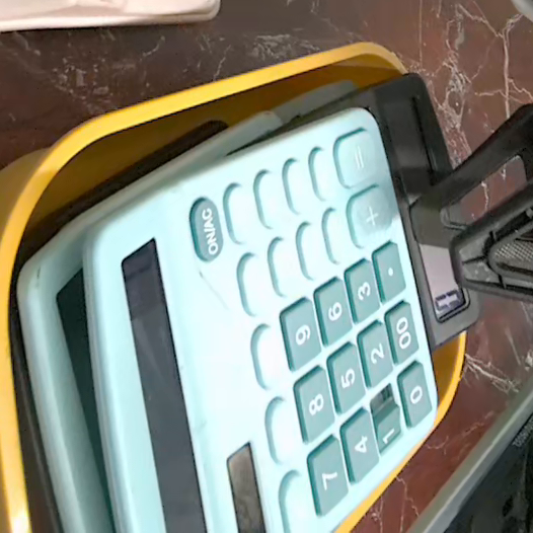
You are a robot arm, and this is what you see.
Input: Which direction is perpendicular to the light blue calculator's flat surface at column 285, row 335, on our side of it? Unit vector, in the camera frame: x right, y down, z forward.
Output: [0.66, 0.08, -0.74]
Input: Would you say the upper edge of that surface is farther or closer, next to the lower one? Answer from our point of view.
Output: Closer.
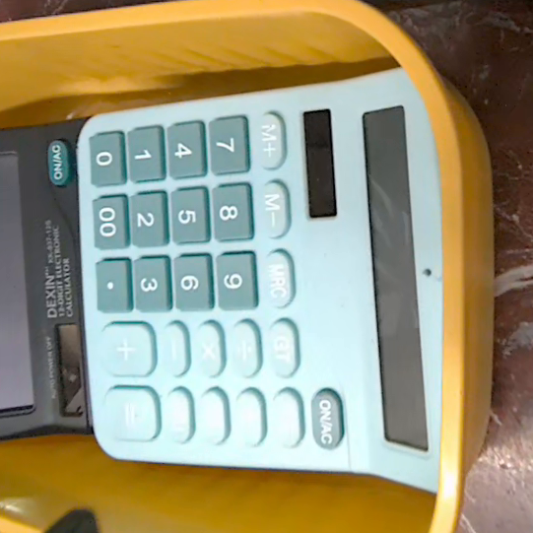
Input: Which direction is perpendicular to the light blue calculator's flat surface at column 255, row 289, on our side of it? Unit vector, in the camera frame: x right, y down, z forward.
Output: [-0.49, 0.11, -0.86]
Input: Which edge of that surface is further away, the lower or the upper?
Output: The lower edge.
